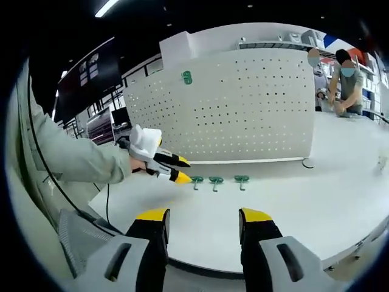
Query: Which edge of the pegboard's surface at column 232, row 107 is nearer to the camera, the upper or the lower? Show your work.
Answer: Normal (right, down, forward): [-0.34, 0.45, -0.83]
Result: Upper.
